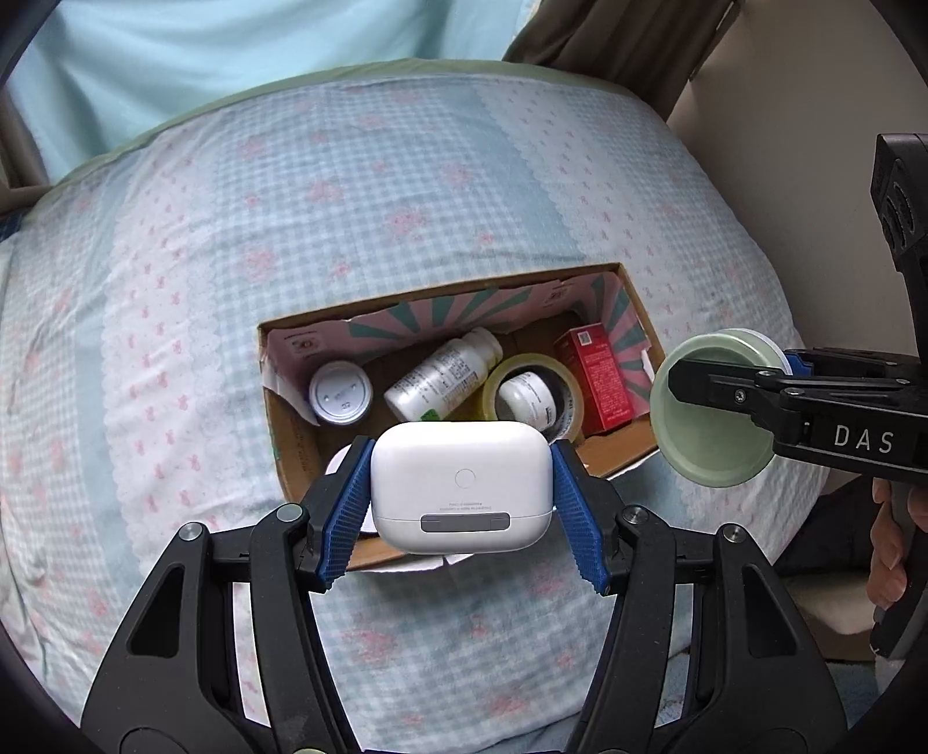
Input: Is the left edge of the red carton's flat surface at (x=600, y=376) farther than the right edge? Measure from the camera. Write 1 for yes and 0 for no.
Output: 0
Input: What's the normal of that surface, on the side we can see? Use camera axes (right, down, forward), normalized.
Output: (0.20, -0.24, -0.95)
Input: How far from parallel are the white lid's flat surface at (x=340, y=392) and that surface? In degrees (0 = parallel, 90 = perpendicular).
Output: 2 degrees
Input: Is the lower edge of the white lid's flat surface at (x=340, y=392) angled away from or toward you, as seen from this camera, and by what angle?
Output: 11 degrees toward
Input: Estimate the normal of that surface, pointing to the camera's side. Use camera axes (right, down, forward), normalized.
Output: (0.22, -0.24, -0.94)
